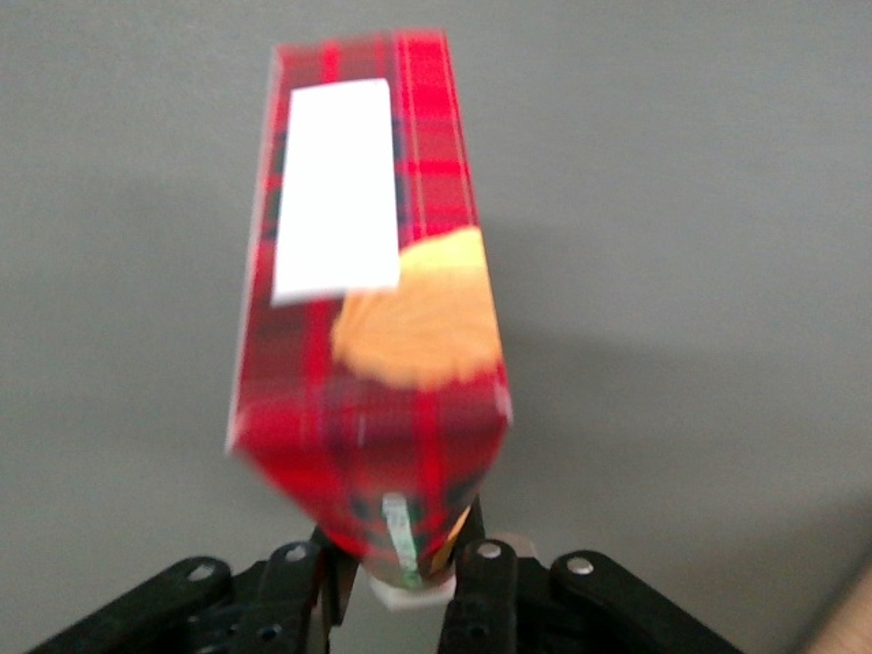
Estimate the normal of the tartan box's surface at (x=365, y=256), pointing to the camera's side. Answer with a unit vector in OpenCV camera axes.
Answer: (-0.06, -0.51, -0.86)
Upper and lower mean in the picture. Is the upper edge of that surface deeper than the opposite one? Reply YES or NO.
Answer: YES
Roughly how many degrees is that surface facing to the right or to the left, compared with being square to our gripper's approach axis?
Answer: 4 deg to the left
